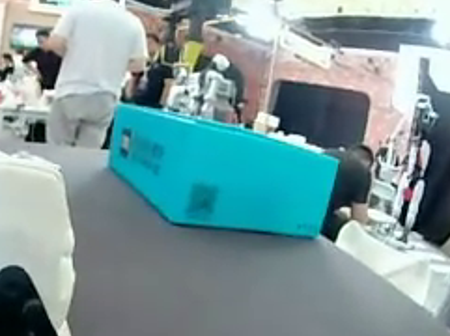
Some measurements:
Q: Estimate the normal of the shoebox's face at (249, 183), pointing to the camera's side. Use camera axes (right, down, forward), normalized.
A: [0.51, 0.23, -0.83]
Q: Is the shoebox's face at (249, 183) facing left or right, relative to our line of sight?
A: Right.
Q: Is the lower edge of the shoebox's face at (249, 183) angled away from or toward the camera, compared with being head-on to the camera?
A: Away from the camera.
